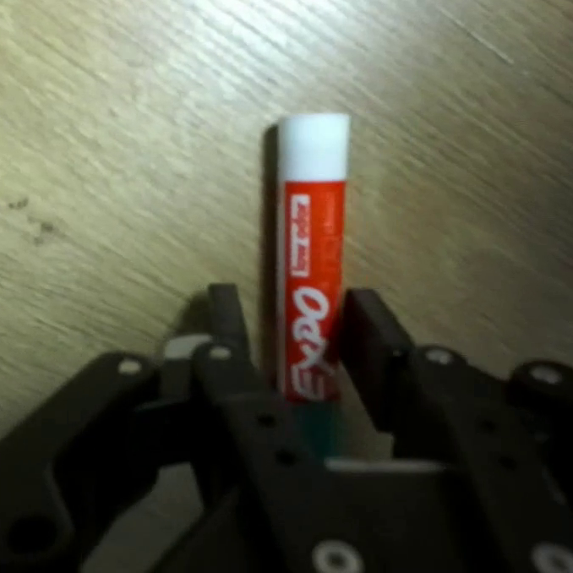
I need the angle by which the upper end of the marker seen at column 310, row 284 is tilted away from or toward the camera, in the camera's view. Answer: 13° toward
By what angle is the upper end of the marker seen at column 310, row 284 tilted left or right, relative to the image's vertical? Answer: 1° right
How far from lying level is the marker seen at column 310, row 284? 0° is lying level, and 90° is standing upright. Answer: 1°
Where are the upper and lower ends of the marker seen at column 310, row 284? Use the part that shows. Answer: column 312, row 114 and column 307, row 455
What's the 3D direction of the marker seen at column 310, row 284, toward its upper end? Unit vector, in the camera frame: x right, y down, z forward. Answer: x=0.01, y=-0.98, z=-0.21
